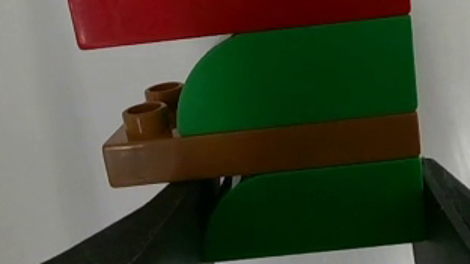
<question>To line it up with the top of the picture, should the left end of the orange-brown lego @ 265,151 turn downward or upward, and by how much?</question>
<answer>turn it 6 degrees upward</answer>
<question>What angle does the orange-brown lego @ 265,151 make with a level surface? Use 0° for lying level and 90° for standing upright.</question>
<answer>4 degrees</answer>
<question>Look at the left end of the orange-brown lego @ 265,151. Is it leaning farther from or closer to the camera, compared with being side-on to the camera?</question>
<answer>farther from the camera</answer>
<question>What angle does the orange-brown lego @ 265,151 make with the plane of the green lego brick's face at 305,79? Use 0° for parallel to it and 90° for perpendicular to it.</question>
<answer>0 degrees</answer>
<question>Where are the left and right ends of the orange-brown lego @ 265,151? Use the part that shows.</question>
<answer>104,167 and 419,136</answer>
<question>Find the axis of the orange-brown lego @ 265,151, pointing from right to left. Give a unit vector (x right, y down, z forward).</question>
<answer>(-0.98, 0.09, 0.19)</answer>
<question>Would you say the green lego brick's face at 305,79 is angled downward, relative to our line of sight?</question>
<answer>yes</answer>
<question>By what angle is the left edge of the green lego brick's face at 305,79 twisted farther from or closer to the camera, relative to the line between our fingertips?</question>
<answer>1 degree farther from the camera</answer>
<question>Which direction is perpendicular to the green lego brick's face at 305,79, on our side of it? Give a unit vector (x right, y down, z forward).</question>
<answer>(-0.15, 0.33, -0.93)</answer>
